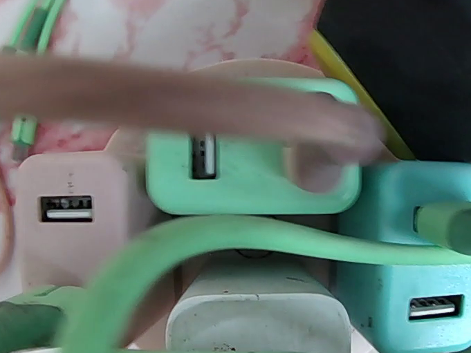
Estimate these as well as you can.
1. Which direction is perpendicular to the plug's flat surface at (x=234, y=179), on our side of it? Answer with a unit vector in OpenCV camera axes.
(0.03, 0.07, -1.00)
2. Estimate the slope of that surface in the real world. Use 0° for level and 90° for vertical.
6 degrees
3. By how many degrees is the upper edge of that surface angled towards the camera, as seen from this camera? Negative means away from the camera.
4
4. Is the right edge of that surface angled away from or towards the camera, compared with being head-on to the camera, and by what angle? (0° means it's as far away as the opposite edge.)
away from the camera by 2 degrees
